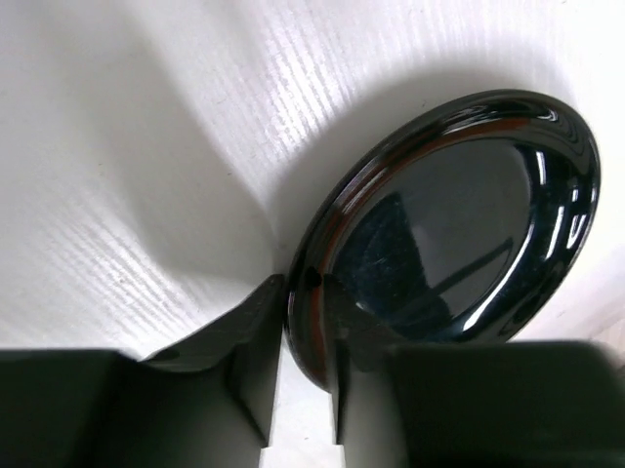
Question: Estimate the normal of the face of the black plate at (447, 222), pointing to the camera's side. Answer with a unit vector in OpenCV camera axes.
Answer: (0.35, 0.53, -0.77)

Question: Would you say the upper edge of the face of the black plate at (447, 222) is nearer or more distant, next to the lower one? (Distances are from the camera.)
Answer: Nearer.

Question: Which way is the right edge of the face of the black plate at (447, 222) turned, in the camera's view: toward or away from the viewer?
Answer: Away.

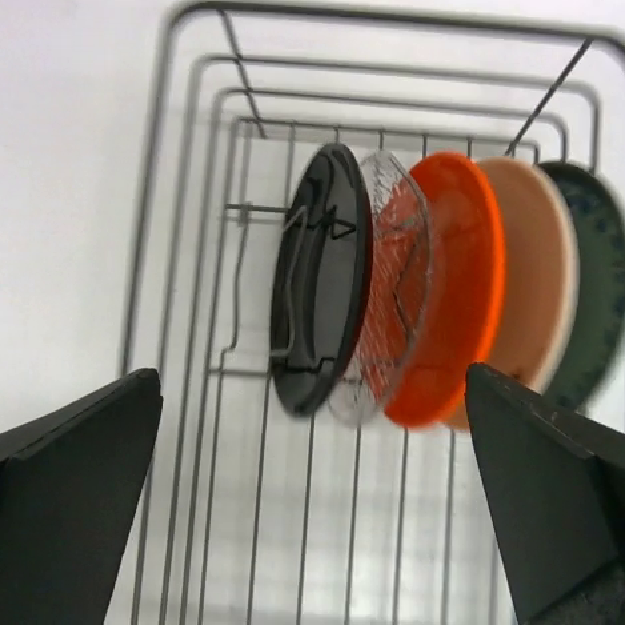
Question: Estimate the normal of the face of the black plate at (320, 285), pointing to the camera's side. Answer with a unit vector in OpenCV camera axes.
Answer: (-0.92, -0.11, -0.37)

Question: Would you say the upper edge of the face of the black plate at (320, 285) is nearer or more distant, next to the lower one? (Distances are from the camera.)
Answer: More distant.

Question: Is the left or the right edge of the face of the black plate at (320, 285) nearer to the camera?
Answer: Right.

